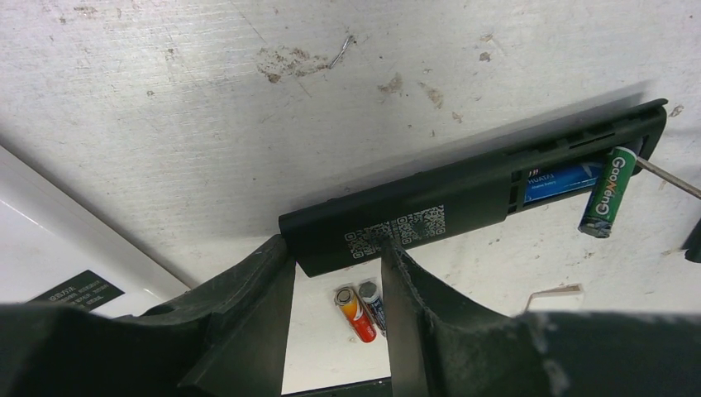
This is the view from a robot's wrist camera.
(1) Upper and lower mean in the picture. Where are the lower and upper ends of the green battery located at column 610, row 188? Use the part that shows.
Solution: column 591, row 235 and column 631, row 137
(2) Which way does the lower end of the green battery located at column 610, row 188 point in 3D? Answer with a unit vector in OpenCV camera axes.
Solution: [-0.48, 0.86, -0.19]
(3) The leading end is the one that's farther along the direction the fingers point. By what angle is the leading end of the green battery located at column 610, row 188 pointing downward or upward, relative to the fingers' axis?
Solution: upward by 27°
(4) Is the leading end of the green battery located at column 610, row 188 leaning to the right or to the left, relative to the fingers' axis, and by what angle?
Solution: to the right by 31°
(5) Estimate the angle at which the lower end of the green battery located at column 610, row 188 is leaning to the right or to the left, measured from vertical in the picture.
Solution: to the left by 22°
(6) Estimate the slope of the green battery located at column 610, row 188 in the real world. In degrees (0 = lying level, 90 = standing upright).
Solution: 37°
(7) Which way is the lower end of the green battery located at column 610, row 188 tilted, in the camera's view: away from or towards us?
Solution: towards us
